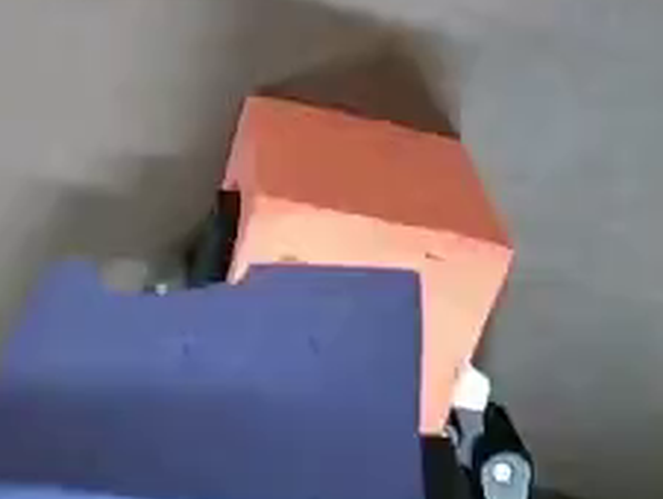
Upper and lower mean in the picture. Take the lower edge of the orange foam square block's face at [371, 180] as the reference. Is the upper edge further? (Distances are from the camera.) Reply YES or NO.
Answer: YES
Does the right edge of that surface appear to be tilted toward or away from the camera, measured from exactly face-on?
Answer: Away
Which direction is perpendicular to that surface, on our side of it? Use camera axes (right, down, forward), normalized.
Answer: [0.23, -0.89, -0.39]
